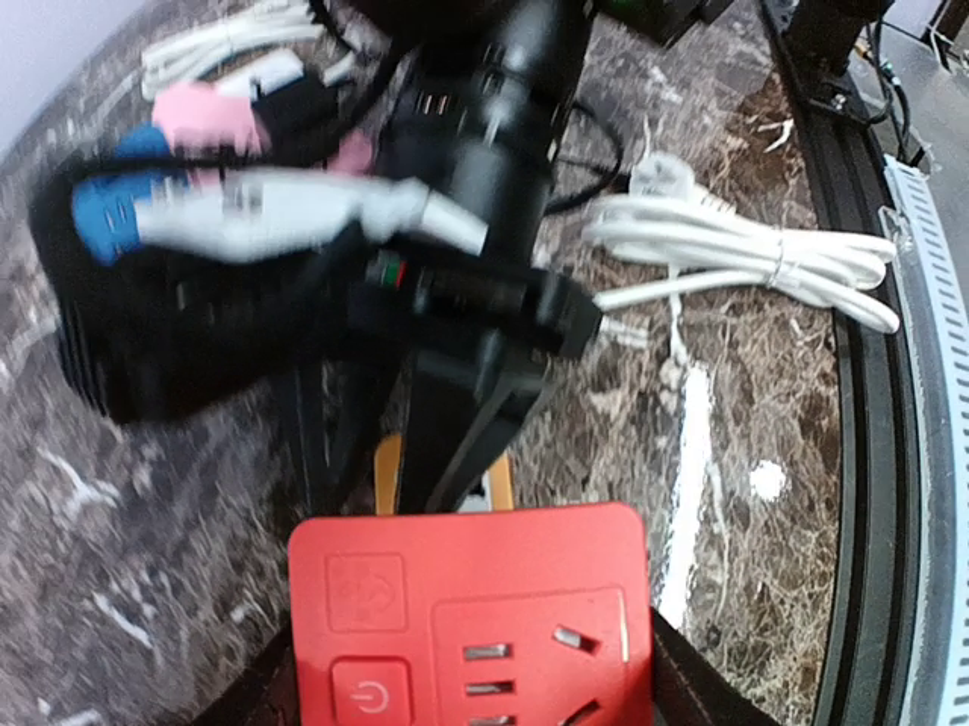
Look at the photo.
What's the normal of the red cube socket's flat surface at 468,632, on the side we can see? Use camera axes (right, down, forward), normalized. [0.04, -0.30, -0.95]
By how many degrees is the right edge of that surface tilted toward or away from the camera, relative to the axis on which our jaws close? Away from the camera by 2°
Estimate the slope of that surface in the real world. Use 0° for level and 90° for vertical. 8°
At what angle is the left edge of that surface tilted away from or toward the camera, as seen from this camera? Toward the camera by 1°
